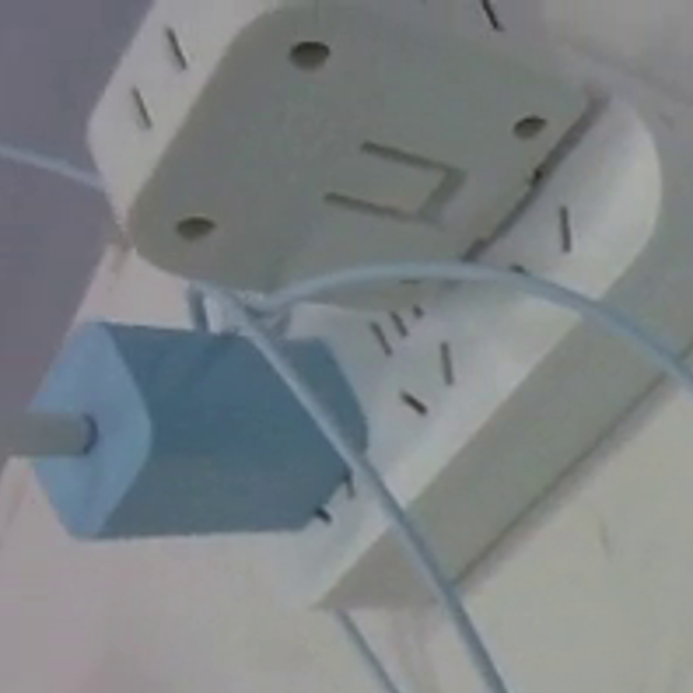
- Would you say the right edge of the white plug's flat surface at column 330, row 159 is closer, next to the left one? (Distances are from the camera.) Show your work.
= Normal (right, down, forward): (0.25, 0.80, -0.55)
Result: Nope.
